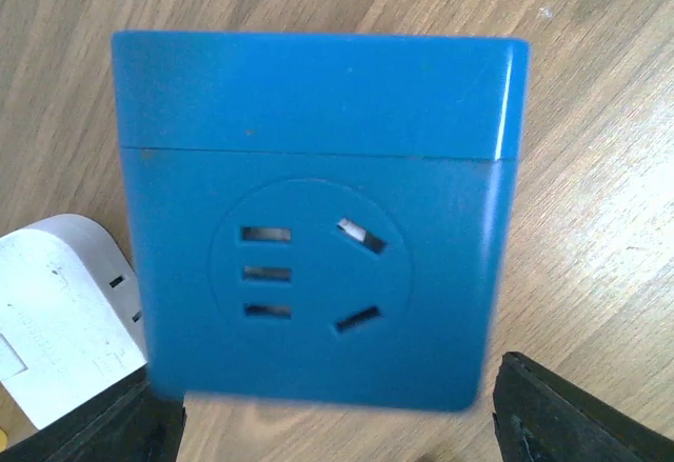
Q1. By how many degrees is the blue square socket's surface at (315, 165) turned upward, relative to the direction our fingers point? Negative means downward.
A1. 9

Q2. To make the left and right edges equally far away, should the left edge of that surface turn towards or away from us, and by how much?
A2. Turn it 7 degrees towards us.

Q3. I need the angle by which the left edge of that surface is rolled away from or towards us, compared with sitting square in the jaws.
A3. 4 degrees away.

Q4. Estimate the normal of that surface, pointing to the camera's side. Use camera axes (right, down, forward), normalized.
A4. (-0.07, 0.28, -0.96)

